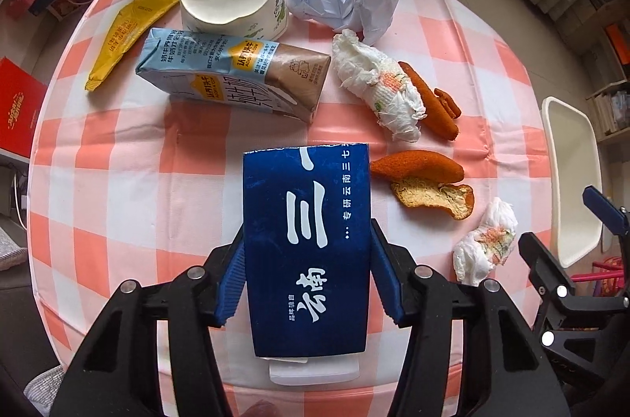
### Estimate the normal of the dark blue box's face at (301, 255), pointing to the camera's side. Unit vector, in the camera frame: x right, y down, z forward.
x=0.06, y=0.04, z=-1.00

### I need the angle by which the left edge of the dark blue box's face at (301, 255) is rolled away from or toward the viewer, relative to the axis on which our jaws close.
toward by 1 degree

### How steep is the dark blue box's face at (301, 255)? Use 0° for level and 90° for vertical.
3 degrees

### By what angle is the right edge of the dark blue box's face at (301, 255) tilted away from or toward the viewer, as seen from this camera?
0 degrees

